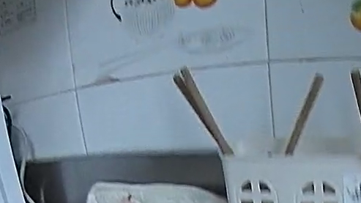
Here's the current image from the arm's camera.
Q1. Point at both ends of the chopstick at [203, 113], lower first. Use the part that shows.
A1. [230, 156] and [177, 71]

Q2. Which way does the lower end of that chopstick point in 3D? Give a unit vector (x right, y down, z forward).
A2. x=0.53, y=0.84, z=0.10

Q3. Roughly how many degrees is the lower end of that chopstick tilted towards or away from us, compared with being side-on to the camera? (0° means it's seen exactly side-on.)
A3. 9 degrees away from us

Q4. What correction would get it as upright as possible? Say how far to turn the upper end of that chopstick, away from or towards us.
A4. turn it 1 degree away from us

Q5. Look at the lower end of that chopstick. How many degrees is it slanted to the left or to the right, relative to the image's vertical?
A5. 32 degrees to the right

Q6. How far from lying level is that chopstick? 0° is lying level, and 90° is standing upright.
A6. 67 degrees

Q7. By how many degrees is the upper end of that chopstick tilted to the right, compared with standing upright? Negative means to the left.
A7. -23

